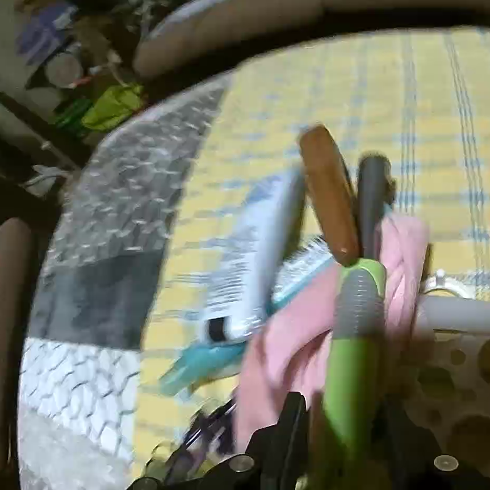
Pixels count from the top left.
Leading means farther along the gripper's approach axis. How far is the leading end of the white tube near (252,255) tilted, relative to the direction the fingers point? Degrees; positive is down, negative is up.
-48
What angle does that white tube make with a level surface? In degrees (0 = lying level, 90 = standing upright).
14°
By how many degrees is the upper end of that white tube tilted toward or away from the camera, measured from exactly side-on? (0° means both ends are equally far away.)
away by 39°
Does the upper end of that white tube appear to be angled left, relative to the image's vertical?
no
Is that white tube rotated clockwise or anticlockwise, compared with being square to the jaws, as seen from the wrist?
clockwise
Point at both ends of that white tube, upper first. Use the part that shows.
(287,163) and (223,349)
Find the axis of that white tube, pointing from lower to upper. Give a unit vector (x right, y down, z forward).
x=0.27, y=-0.75, z=0.60
